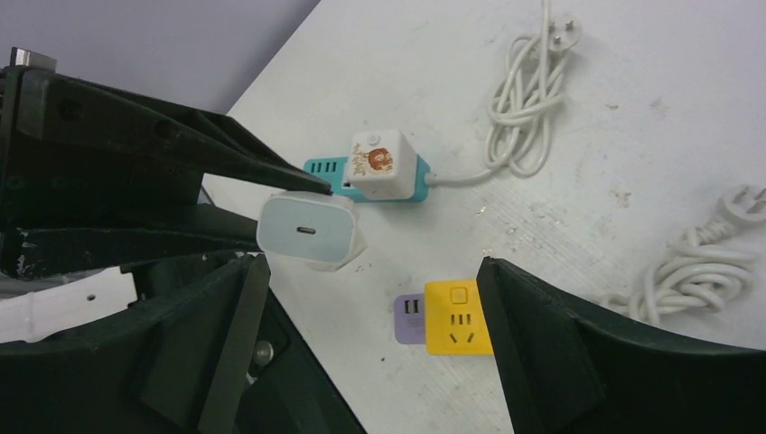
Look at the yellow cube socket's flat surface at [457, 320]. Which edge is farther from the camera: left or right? The left edge.
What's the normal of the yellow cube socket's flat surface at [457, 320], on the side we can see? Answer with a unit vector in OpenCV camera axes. [-0.36, -0.28, -0.89]
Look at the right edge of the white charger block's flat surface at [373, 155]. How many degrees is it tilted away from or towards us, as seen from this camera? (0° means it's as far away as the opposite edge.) Towards us by 25 deg.
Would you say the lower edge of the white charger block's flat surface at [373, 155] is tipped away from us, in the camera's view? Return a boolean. False
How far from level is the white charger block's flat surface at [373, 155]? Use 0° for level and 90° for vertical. 4 deg.
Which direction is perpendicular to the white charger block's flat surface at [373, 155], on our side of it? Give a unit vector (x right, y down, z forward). [-0.36, -0.29, -0.89]
